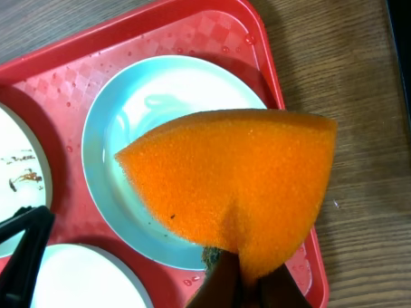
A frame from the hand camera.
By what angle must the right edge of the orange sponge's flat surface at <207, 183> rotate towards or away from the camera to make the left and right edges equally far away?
Turn it 29 degrees away from the camera.

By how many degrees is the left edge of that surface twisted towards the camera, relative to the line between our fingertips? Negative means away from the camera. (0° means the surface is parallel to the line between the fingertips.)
-19

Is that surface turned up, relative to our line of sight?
No.

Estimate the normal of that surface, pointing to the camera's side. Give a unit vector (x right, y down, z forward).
(-0.46, 0.23, -0.86)

